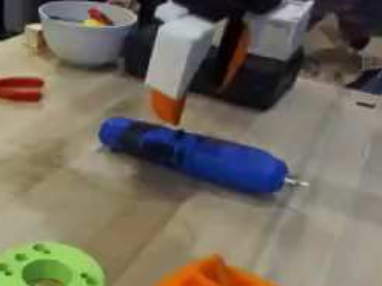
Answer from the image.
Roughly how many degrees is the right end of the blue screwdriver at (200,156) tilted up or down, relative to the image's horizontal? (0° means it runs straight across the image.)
17° down
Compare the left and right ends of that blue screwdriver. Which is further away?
The left end
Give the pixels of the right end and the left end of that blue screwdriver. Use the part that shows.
(306,188) and (100,126)
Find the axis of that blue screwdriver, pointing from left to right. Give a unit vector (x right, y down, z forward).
[0.92, 0.28, -0.28]
